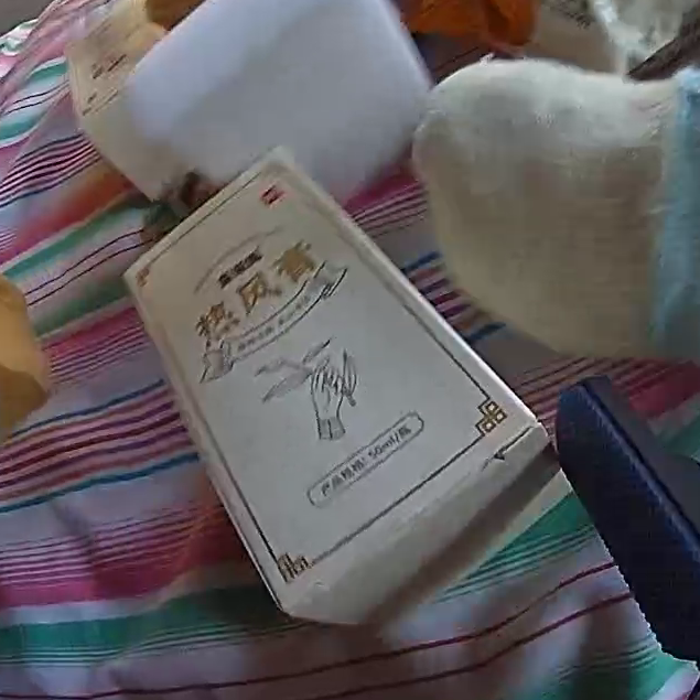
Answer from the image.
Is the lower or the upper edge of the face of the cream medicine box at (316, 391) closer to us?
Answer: Lower.
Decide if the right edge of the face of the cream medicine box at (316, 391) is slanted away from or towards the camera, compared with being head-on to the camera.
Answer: Towards.
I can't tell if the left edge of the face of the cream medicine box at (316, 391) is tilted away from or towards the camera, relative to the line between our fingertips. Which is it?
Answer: Away.
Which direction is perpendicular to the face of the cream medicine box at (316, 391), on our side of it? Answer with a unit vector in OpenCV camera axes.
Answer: (-0.43, -0.41, -0.81)
